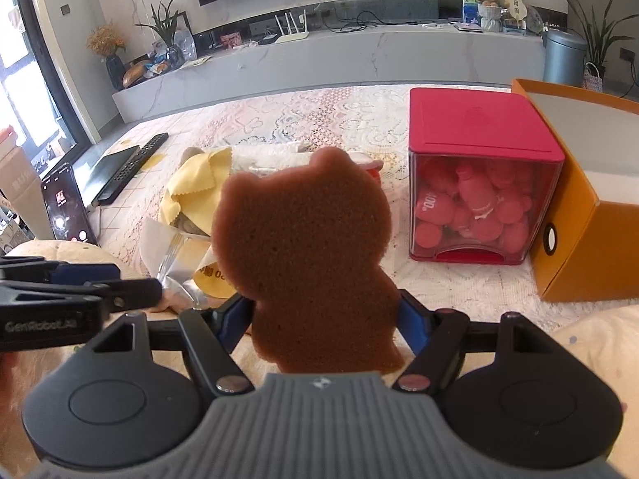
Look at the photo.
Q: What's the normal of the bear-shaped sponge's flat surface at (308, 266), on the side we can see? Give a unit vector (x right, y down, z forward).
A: [0.09, 0.28, -0.96]
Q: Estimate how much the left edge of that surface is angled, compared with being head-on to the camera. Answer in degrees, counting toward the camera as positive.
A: 3
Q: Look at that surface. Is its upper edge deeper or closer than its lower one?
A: closer
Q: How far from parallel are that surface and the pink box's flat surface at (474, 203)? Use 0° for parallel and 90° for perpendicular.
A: 34 degrees
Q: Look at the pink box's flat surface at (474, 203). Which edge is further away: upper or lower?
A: lower
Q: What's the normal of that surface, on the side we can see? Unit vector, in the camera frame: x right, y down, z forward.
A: [-0.24, 0.68, -0.70]
